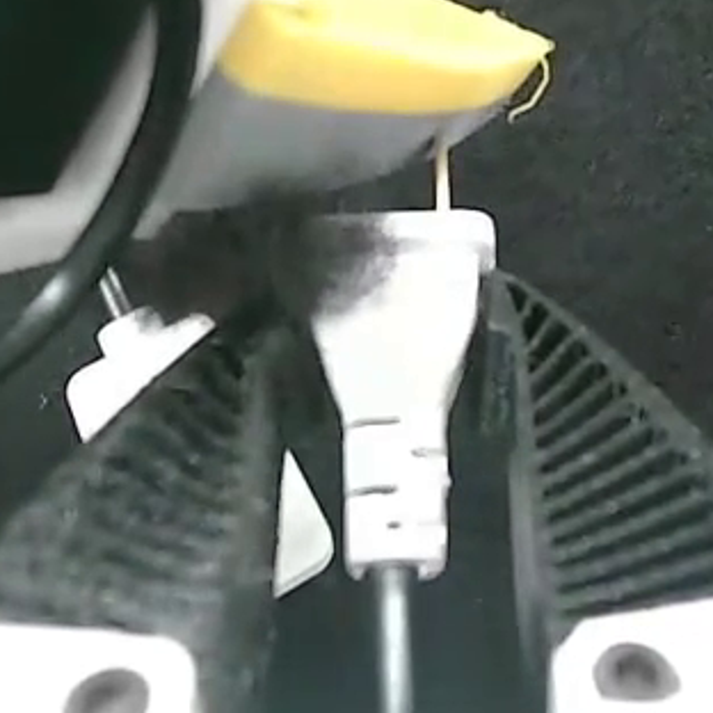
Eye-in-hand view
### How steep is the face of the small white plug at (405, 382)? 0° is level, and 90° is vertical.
6 deg

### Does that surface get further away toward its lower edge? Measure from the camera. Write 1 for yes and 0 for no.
0

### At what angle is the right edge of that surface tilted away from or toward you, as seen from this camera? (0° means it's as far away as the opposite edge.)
toward by 1 deg

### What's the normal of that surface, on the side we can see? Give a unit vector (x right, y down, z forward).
(-0.07, -0.27, -0.96)

